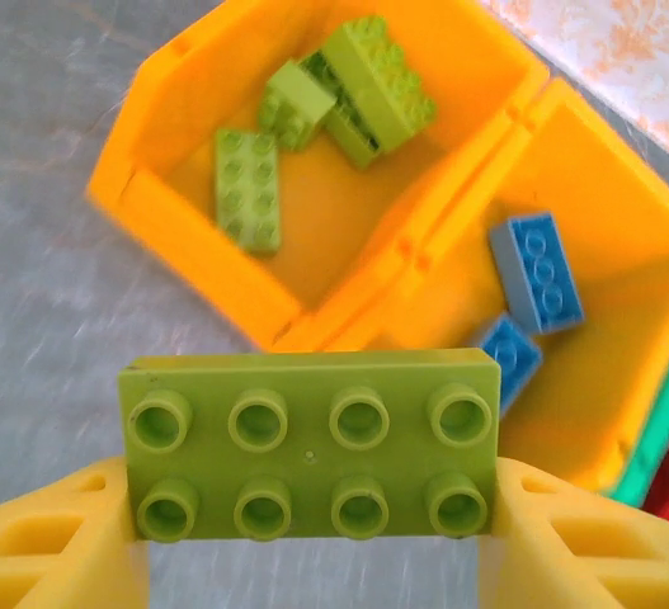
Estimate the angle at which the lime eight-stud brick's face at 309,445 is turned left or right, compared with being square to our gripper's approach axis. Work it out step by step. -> Normal (right, down, forward): x=0.04, y=0.12, z=-0.99
Fingers: x=-0.04, y=-0.43, z=0.90
Result: 0°
